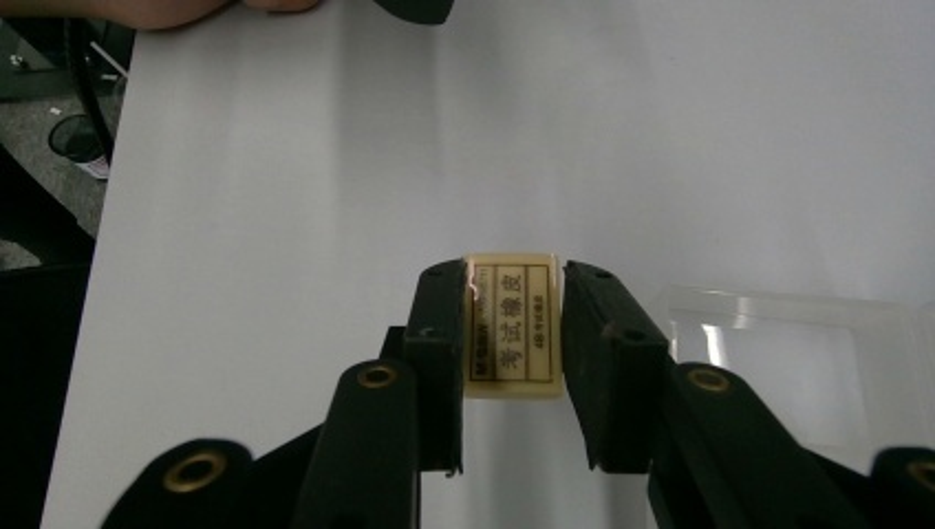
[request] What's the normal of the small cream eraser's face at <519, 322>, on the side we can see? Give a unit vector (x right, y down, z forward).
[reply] (-0.10, -0.31, -0.95)
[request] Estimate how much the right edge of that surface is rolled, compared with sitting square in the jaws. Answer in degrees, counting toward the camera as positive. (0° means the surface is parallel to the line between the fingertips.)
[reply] 6
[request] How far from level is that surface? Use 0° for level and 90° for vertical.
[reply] 6 deg
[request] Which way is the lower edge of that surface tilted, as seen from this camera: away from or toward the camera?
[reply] Toward the camera
